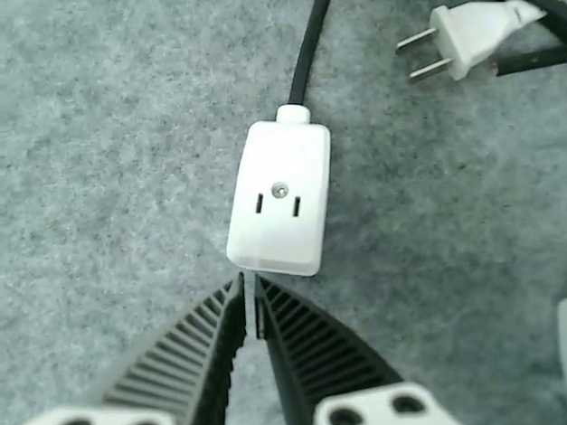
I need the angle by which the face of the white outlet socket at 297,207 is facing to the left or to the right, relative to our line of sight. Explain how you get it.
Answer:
Normal (right, down, forward): [-0.12, -0.24, -0.96]
Result: left by 5 degrees
